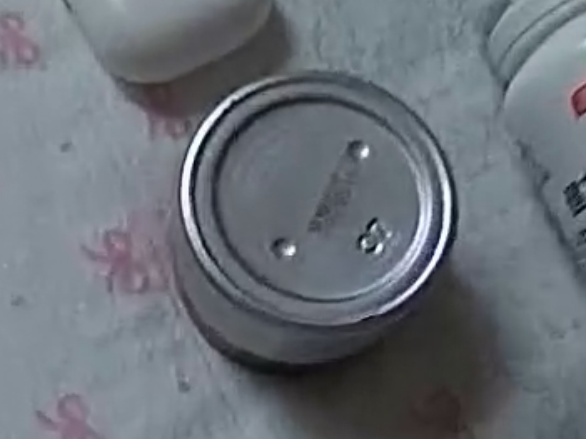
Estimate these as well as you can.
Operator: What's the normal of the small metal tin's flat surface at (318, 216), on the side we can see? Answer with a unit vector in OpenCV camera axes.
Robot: (0.16, -0.33, -0.93)
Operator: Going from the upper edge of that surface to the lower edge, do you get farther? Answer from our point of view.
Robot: No
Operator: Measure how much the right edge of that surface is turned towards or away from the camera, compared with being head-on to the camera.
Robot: 11° away
